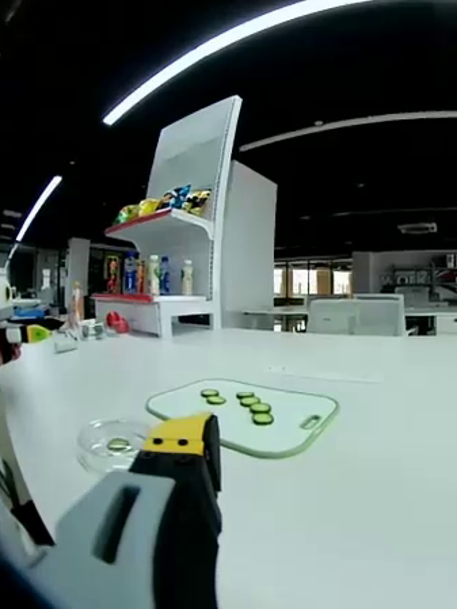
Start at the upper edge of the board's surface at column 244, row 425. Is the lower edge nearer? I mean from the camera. yes
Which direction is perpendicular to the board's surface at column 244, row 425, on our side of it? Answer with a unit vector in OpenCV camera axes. [-0.01, -1.00, -0.04]
